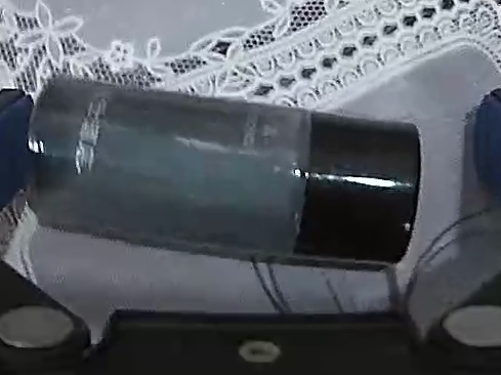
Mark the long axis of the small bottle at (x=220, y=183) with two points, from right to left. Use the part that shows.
(x=416, y=214) and (x=25, y=140)

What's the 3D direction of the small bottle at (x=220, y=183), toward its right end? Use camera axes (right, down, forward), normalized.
(0.98, 0.18, 0.03)

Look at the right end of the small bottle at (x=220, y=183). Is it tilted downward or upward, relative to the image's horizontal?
Down

